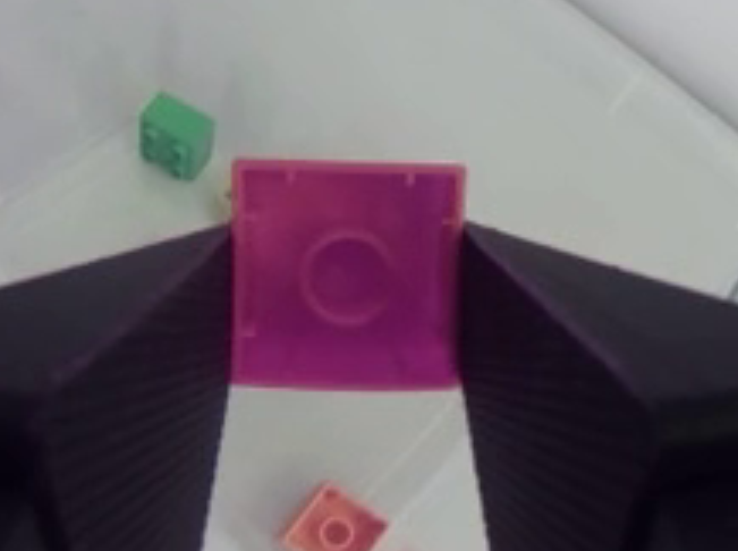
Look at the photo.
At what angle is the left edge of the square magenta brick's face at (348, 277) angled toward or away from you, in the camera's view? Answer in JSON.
{"direction": "toward", "degrees": 1}
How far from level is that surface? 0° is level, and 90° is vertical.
35°
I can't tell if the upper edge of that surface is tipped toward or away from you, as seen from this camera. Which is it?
Toward
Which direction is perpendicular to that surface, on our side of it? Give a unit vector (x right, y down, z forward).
[0.04, 0.16, -0.99]
